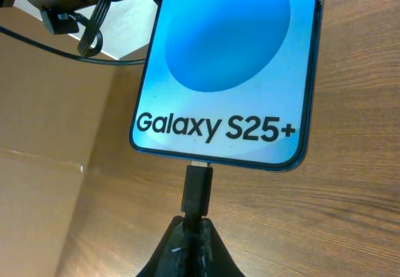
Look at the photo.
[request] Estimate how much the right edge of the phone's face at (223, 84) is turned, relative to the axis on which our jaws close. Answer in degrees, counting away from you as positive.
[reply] -26
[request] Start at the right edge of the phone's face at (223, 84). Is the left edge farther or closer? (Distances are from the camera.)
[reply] Farther
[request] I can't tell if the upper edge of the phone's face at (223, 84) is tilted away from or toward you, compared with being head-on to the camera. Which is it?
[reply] Away from me
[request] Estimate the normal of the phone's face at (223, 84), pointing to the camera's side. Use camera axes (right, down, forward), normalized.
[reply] x=-0.43, y=-0.23, z=-0.88
